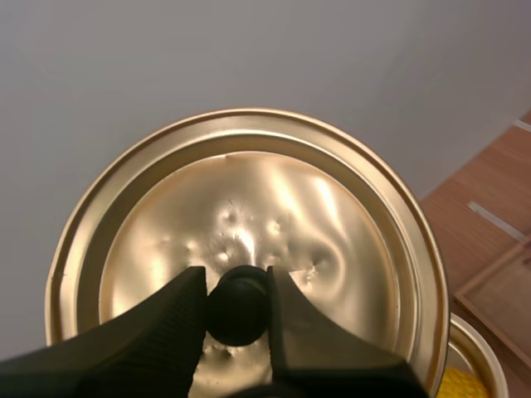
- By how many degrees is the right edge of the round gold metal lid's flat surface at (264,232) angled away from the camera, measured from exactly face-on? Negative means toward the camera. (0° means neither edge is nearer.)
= -4
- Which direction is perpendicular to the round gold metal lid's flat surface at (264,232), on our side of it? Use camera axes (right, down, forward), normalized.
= x=-0.07, y=-0.14, z=-0.99
